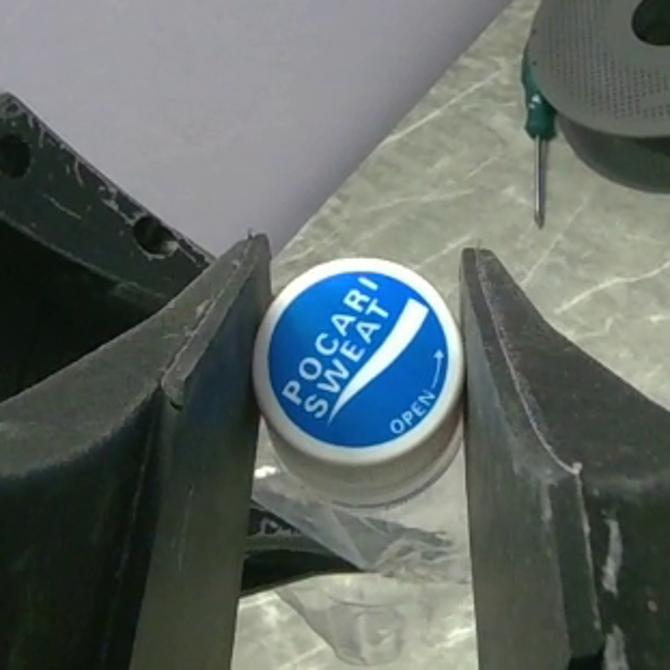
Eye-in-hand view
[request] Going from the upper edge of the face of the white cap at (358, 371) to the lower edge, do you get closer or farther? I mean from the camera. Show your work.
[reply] Normal (right, down, forward): [-0.10, -0.36, -0.93]
Result: Closer
